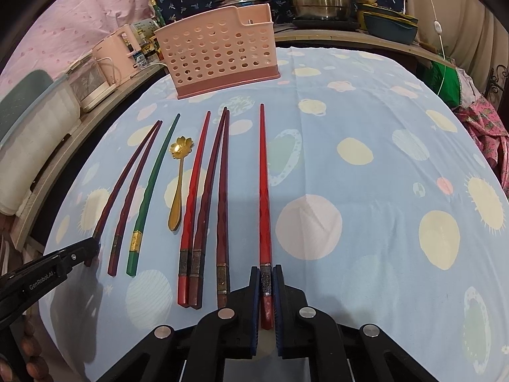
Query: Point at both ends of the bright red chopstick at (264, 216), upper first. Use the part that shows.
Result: (261, 103) and (268, 329)
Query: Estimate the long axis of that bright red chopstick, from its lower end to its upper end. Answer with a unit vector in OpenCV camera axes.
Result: x=0.01, y=-0.75, z=0.66
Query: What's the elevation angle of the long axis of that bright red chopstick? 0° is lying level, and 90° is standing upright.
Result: 2°.
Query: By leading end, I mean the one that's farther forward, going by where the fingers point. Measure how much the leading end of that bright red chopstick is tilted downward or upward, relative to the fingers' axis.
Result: Upward by 43°.
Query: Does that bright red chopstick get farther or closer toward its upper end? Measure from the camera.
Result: Farther.
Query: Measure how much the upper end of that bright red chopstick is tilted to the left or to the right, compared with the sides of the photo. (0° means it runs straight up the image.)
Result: To the left by 2°.
